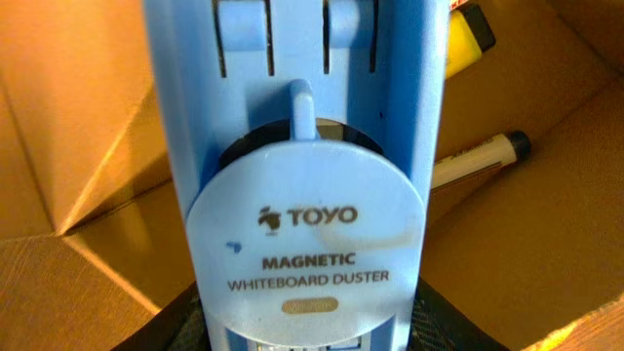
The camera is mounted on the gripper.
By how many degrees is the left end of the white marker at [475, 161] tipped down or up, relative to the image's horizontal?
Down by 21 degrees
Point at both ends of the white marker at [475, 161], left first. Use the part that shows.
[427, 179] and [529, 140]
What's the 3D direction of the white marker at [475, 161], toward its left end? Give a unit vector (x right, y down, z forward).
(-0.90, 0.37, 0.23)
